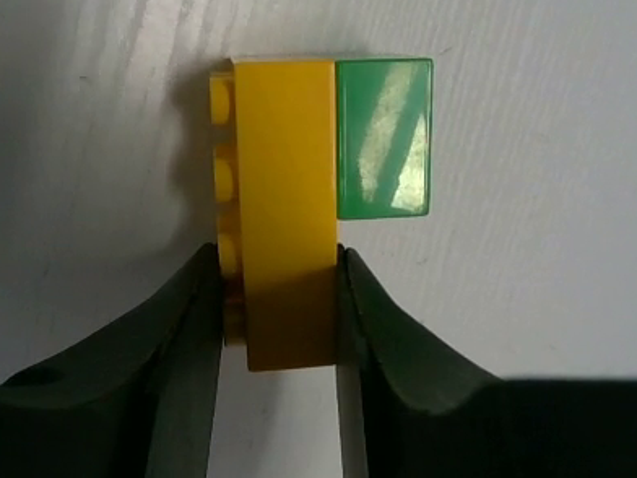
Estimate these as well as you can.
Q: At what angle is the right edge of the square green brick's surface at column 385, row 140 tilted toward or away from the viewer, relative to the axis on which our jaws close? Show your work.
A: Normal (right, down, forward): (0.28, 0.29, -0.91)
Line between the fingertips: (1.00, 0.01, 0.02)
Result: away from the viewer by 16 degrees
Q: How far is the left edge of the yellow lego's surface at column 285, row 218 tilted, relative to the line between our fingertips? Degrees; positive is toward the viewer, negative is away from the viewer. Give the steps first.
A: Normal (right, down, forward): (0.13, 0.32, -0.94)
Line between the fingertips: (1.00, 0.01, 0.02)
Result: 7
